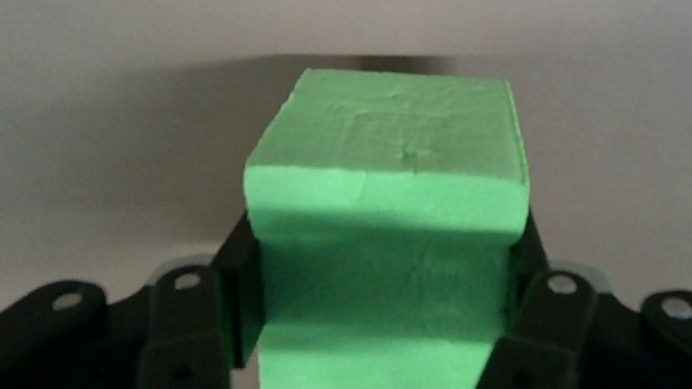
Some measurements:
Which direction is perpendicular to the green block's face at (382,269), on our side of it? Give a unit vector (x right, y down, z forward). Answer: x=-0.14, y=0.51, z=-0.85
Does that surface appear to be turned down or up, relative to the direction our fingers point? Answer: Down.
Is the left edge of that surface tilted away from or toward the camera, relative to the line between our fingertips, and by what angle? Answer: Away from the camera by 1 degree.
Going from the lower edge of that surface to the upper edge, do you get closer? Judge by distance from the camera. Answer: Yes.
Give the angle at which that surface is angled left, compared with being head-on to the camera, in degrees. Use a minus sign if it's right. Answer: 6
